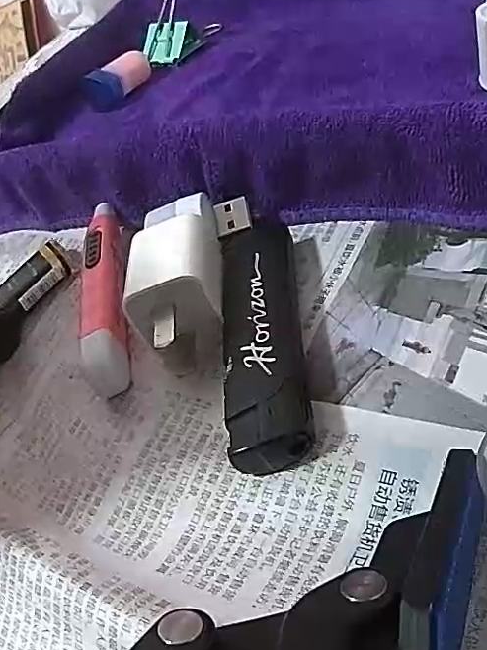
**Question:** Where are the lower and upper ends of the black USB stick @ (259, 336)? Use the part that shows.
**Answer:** (274, 473) and (253, 199)

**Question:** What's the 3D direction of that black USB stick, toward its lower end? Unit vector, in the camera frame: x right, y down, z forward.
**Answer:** [0.03, 0.71, -0.70]

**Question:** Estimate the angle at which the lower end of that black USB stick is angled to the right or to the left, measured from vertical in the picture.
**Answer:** to the right by 4 degrees

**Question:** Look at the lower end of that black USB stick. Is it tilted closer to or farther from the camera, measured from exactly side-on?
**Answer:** closer to the camera

